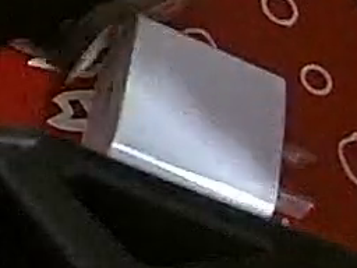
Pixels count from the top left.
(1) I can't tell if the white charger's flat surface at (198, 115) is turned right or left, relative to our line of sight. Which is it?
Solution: right
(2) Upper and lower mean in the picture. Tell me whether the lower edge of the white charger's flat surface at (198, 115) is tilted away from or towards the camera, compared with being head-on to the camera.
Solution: towards the camera
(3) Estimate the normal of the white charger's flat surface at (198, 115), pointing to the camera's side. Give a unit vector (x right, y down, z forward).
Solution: x=0.47, y=-0.51, z=-0.72
